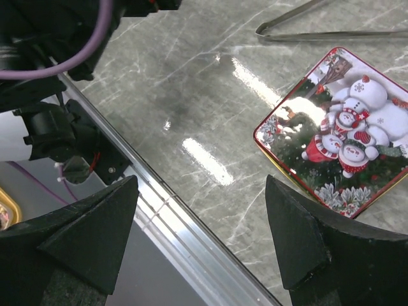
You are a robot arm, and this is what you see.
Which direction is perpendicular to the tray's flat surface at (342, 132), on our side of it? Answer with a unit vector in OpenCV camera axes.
[-0.38, -0.07, -0.92]
